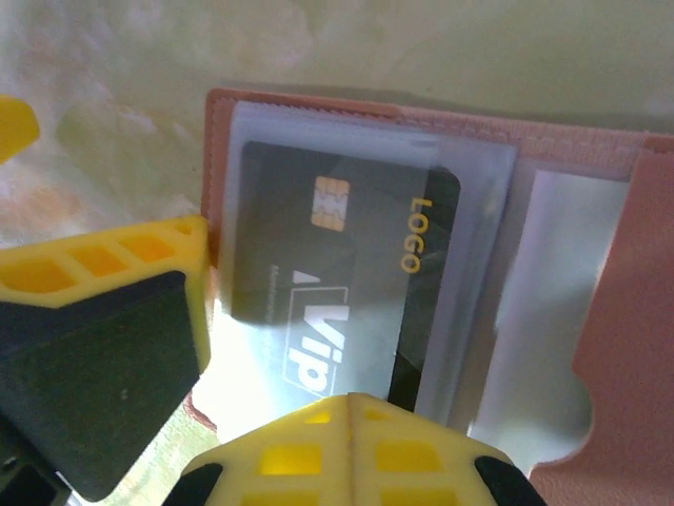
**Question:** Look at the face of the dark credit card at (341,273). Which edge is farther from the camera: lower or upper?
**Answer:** the lower edge

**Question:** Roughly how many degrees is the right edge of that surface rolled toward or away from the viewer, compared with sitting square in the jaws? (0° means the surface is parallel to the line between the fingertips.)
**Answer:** toward the viewer by 29°

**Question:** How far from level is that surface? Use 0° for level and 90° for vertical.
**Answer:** 1°

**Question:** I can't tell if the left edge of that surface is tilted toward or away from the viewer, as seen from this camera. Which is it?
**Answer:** away from the viewer

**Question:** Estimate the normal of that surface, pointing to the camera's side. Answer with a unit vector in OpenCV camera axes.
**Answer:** x=-0.50, y=0.16, z=-0.85

